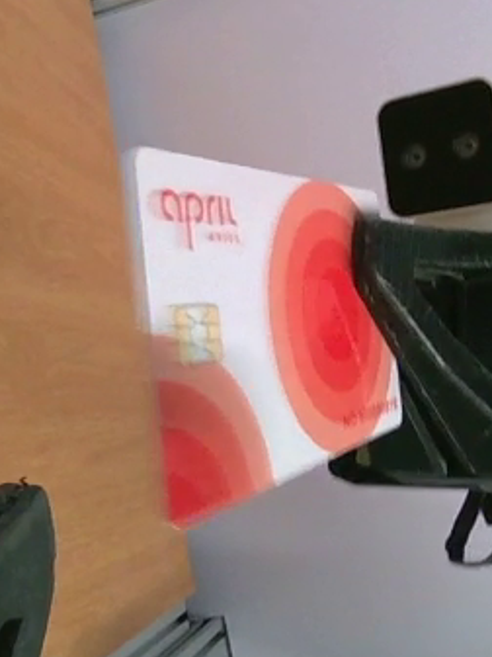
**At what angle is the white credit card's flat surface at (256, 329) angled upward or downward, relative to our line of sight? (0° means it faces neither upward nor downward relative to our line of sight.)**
upward by 8°

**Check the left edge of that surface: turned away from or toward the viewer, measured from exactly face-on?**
toward the viewer

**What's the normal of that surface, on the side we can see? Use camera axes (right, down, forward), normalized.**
[0.83, -0.07, -0.55]

